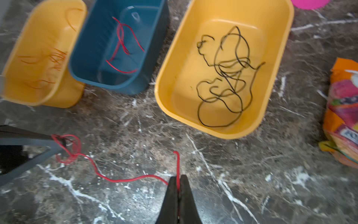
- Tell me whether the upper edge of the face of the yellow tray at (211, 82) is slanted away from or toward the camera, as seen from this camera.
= Away from the camera
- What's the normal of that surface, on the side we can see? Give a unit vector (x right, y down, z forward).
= x=-0.18, y=-0.21, z=-0.96
